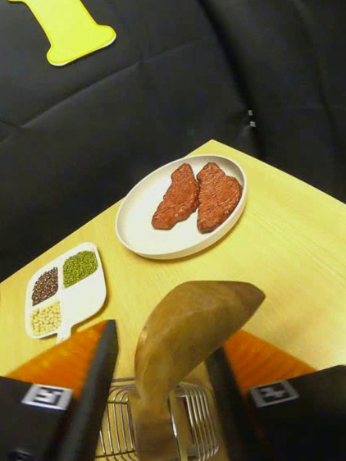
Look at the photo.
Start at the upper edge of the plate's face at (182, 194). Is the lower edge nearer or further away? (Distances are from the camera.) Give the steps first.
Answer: Normal (right, down, forward): [-0.52, -0.54, -0.66]
Result: Nearer.
